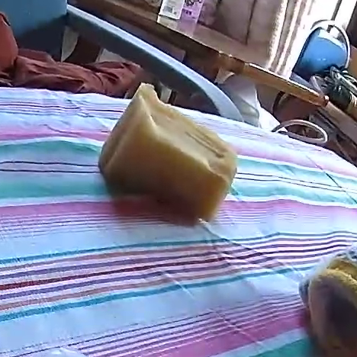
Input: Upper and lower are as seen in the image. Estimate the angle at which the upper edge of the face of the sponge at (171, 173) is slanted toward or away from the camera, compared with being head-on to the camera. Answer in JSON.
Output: {"direction": "toward", "degrees": 30}
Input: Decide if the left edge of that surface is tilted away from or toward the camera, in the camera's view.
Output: away
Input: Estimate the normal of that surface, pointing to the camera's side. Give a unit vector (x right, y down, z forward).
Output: [-0.18, 0.50, -0.85]
